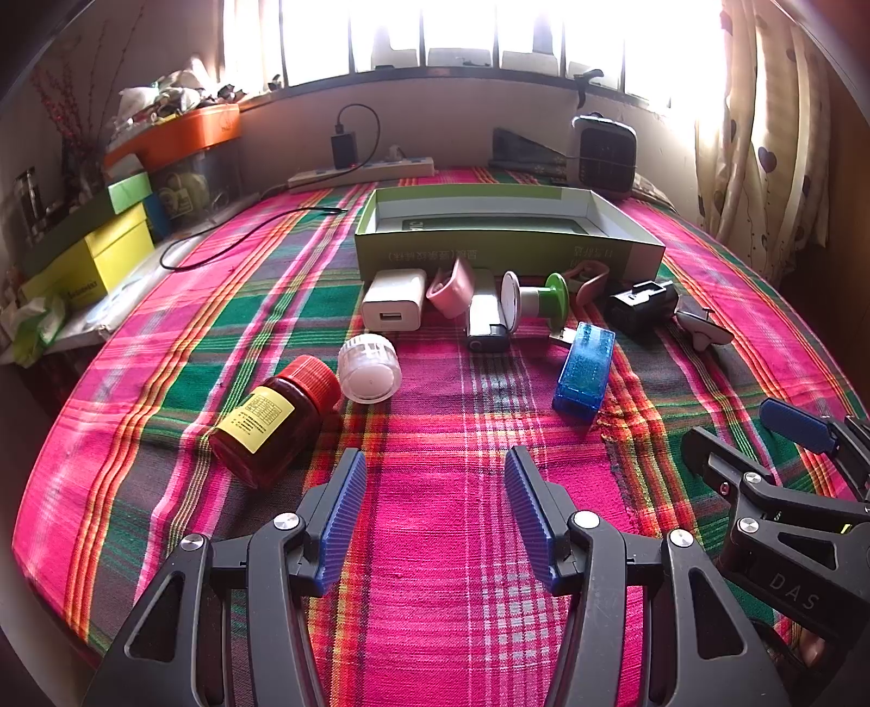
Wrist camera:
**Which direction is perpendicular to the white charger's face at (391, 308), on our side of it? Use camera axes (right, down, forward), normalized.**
(-0.08, 0.63, -0.77)

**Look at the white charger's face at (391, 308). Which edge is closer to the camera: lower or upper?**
Upper.

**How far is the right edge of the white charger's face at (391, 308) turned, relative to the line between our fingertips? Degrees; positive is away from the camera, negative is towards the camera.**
-5

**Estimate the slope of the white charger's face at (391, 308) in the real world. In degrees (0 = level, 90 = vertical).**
87°.

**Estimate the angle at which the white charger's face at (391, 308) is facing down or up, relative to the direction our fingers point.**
Down by 27°.

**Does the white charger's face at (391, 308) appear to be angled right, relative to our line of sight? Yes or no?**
No.

